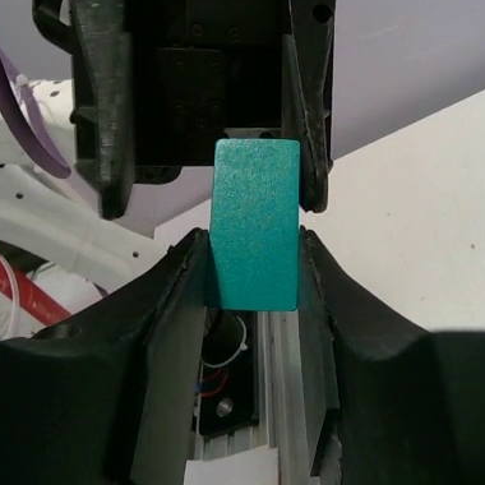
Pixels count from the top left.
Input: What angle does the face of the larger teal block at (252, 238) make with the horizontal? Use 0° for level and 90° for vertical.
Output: 44°
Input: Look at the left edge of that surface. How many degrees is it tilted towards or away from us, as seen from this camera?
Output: 3° away from us
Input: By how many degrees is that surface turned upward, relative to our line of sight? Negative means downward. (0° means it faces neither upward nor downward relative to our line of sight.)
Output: 11
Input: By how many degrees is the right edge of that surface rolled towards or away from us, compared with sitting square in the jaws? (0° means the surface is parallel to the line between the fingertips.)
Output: 0°
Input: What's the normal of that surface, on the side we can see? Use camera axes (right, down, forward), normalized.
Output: x=-0.07, y=-0.18, z=-0.98
